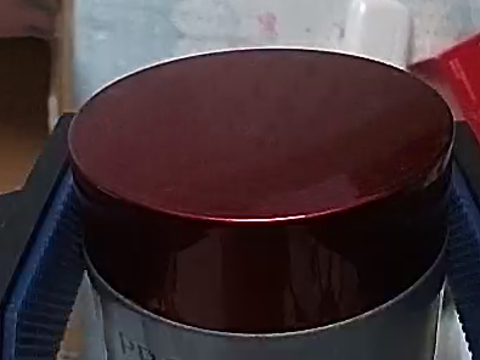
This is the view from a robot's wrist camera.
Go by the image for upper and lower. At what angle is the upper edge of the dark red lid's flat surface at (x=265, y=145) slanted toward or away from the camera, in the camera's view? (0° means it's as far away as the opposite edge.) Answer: 59 degrees away from the camera.
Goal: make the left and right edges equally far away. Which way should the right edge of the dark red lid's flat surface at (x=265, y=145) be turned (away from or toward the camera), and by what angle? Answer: Turn it 1 degree away from the camera.
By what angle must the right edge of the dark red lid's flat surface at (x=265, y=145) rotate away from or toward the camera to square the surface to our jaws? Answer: Turn it 1 degree away from the camera.
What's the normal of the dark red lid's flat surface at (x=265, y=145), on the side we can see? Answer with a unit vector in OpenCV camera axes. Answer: [-0.02, -0.83, -0.55]
